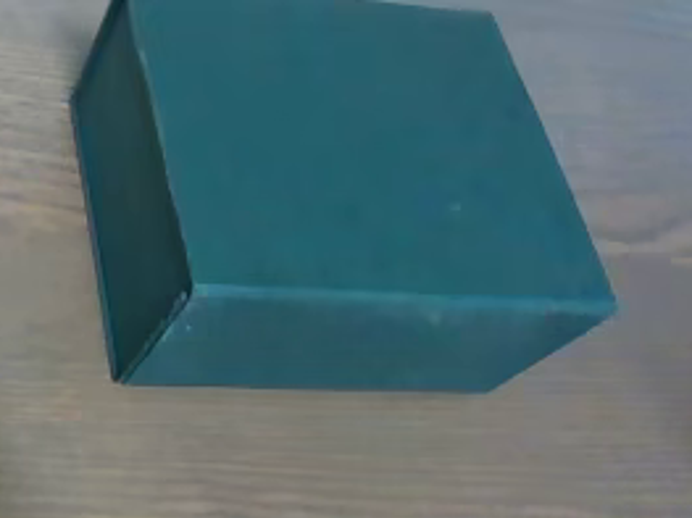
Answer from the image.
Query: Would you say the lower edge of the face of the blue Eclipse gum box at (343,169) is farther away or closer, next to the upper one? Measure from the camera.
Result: closer
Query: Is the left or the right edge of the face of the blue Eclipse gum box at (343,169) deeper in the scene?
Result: right
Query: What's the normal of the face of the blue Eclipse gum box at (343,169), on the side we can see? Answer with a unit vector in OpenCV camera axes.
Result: x=0.51, y=-0.55, z=-0.66
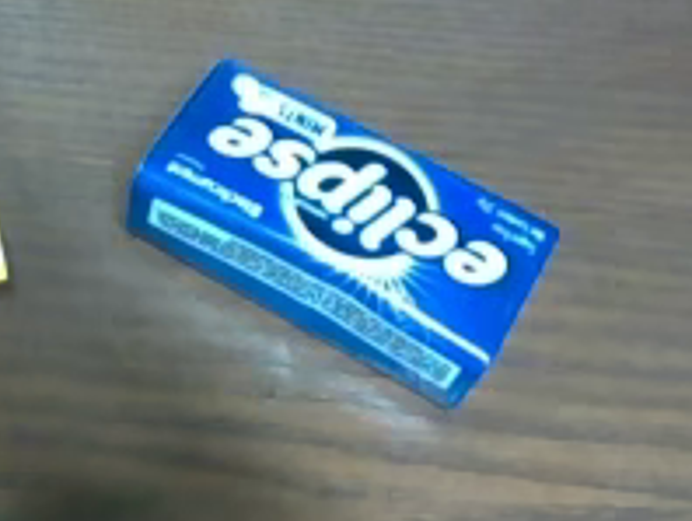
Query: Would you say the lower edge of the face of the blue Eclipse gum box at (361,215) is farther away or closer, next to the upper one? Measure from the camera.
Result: closer
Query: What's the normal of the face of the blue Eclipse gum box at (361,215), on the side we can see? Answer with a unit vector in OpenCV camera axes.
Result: x=0.25, y=-0.53, z=-0.81
